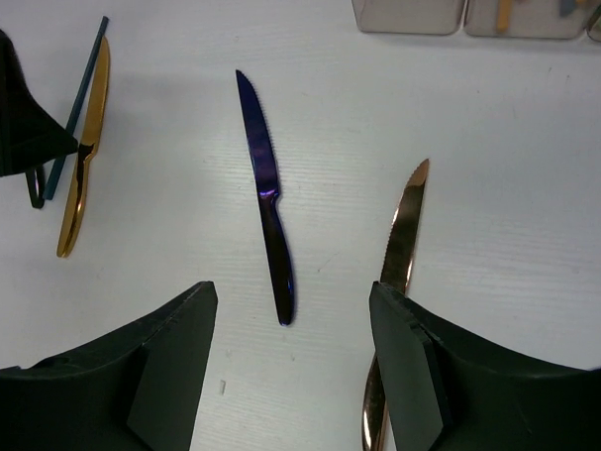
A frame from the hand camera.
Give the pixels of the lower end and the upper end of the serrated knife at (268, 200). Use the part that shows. (290, 325) and (246, 69)
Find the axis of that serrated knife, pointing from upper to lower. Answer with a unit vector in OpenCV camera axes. x=0.18, y=0.97, z=-0.17
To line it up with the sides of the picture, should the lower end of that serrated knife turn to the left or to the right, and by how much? Turn it left by 10 degrees
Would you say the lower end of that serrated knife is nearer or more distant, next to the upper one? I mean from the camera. Nearer
